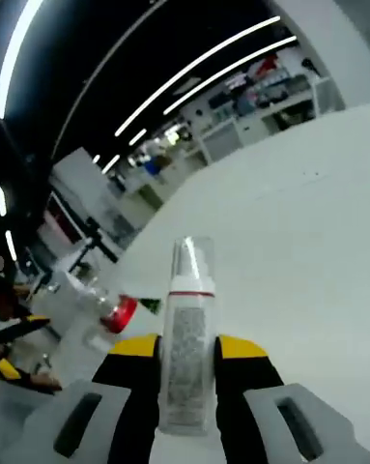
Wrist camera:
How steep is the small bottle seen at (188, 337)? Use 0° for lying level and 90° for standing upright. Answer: 21°
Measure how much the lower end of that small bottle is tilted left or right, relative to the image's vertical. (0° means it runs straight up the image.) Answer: Left by 3°
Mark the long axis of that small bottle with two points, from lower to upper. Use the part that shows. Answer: (183, 435) and (193, 237)
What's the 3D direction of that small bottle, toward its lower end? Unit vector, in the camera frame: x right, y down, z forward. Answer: [-0.06, 0.82, -0.57]
